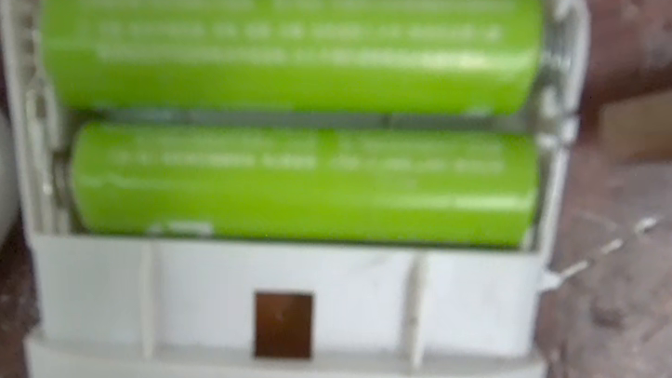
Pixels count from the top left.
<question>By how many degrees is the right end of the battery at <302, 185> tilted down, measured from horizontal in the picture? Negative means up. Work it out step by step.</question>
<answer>Ends: right <539, 189>; left <69, 180>
Result: 1</answer>
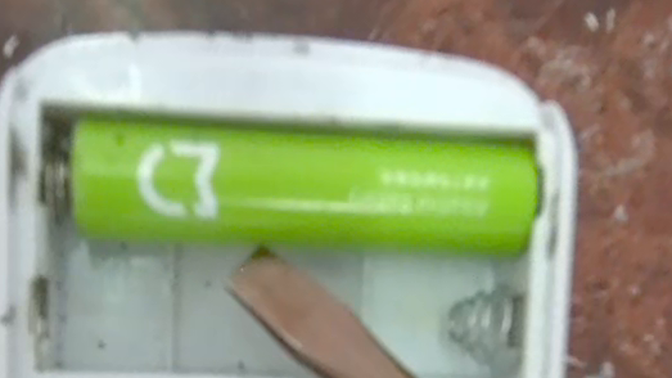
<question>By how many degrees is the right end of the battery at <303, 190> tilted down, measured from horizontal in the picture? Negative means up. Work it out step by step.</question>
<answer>Ends: right <539, 207>; left <69, 173>
Result: 4</answer>
